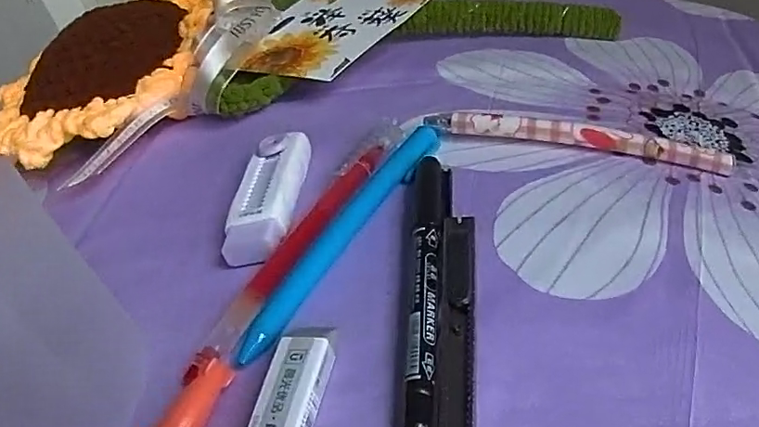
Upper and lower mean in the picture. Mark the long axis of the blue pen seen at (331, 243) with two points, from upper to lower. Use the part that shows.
(432, 127) and (239, 367)
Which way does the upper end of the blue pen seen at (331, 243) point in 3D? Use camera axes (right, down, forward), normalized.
(0.49, -0.64, 0.60)
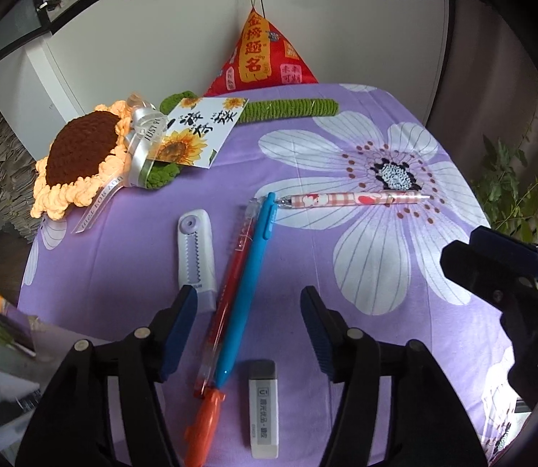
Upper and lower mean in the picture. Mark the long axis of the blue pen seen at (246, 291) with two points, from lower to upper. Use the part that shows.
(217, 388) and (273, 192)
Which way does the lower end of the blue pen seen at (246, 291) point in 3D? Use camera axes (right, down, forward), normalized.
(-0.22, 0.86, -0.45)
